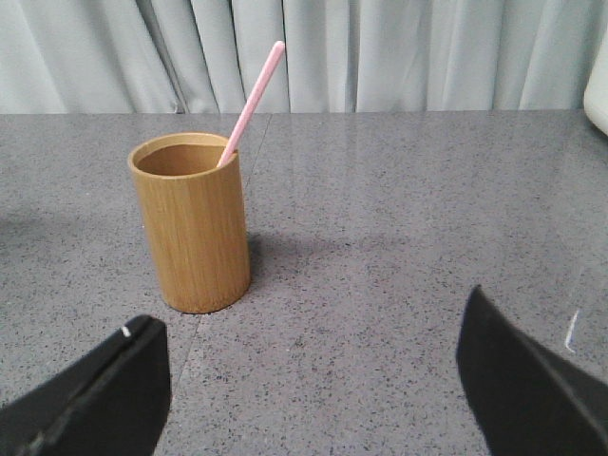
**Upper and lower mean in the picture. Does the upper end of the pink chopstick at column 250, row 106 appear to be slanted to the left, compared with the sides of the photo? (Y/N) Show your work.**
Ends: upper column 282, row 41; lower column 220, row 167
Result: N

